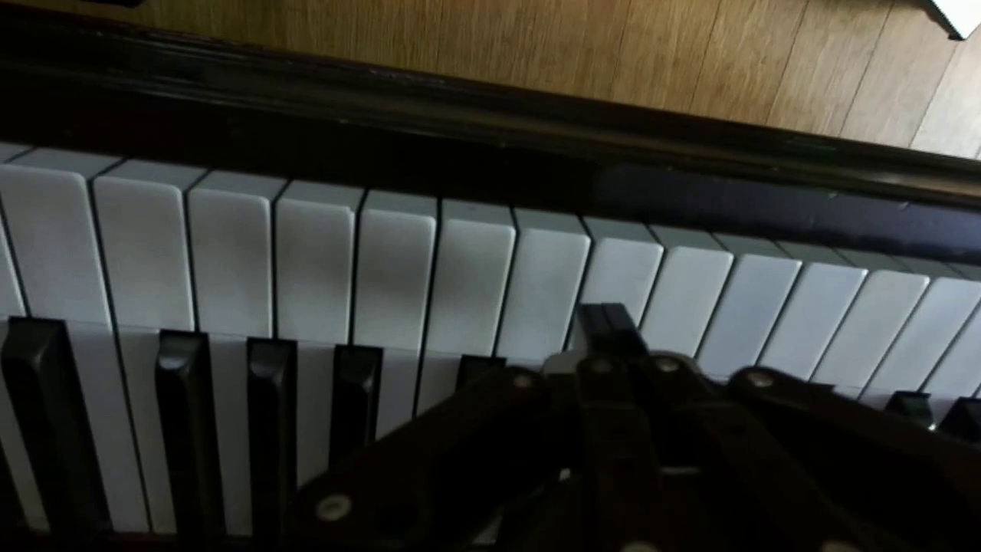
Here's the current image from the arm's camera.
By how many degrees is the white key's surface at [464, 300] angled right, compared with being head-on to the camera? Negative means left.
2

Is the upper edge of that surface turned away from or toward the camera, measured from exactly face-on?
Toward the camera

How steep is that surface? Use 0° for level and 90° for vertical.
0°

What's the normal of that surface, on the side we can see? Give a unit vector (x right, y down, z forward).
[0.07, 0.47, -0.88]

